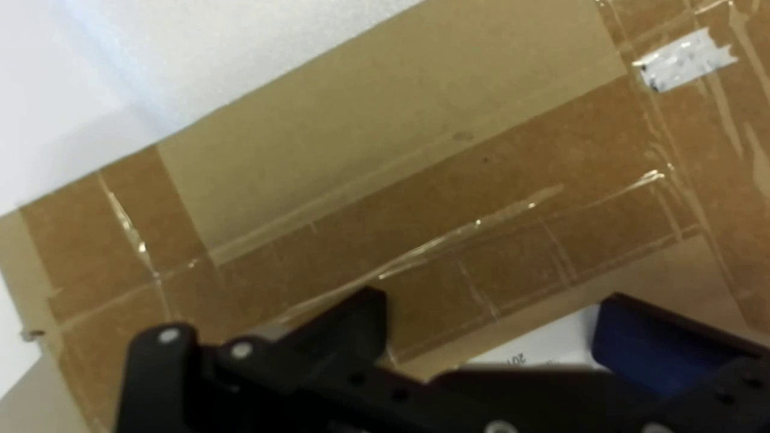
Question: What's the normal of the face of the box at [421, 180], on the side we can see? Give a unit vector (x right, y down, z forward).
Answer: x=-0.07, y=0.03, z=-1.00

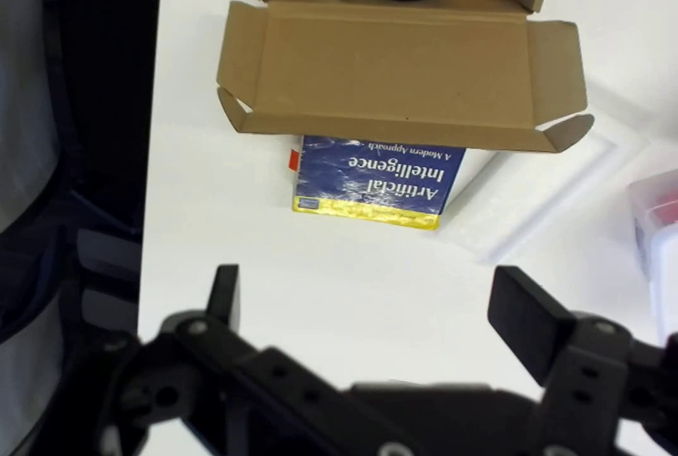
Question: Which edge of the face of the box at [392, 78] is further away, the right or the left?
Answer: right

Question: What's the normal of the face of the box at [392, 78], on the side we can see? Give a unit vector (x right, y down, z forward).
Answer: x=0.09, y=-0.34, z=-0.94

